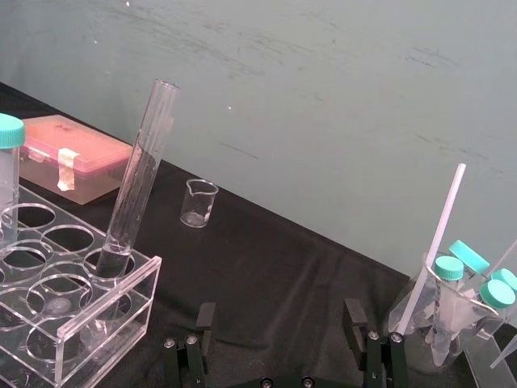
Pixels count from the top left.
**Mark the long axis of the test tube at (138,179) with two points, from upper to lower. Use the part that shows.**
(169,83) and (107,278)

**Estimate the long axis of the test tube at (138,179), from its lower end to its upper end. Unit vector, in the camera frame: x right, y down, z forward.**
x=0.36, y=-0.92, z=-0.16

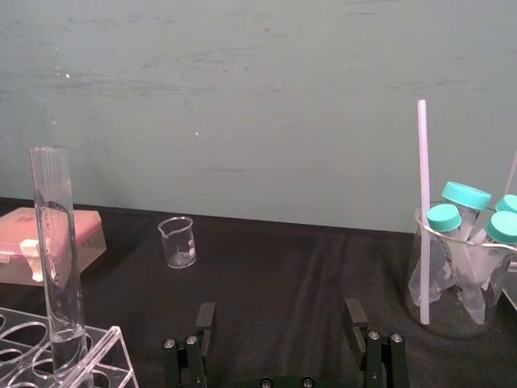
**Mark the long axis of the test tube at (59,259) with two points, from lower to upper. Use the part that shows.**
(72,378) and (47,147)

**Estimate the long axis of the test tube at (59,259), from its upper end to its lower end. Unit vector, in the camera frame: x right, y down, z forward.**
x=0.01, y=0.99, z=0.14

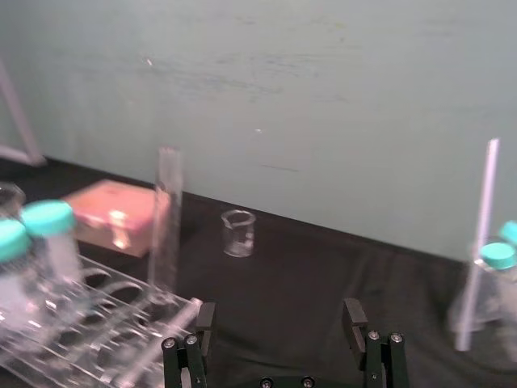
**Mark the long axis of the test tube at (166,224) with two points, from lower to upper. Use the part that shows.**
(161,303) and (172,147)

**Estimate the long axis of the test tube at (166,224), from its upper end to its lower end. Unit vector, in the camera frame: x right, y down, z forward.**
x=-0.13, y=0.97, z=0.19

